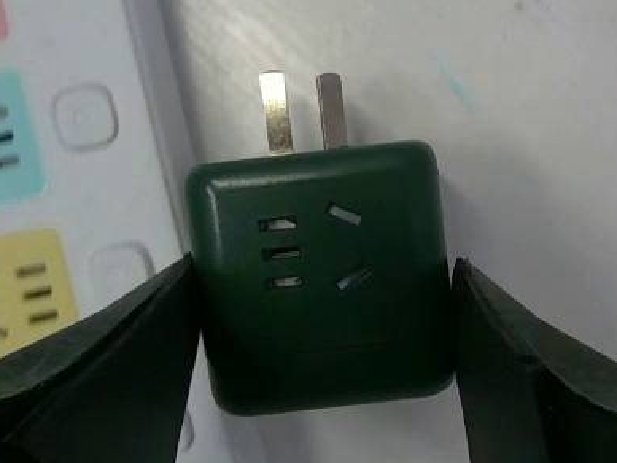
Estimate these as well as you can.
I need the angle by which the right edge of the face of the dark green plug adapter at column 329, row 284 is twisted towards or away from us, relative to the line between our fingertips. 2 deg away
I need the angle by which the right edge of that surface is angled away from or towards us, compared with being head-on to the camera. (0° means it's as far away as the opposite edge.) 0 deg
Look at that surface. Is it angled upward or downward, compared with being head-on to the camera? Down
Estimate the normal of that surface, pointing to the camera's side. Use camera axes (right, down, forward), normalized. [-0.04, 0.08, -1.00]
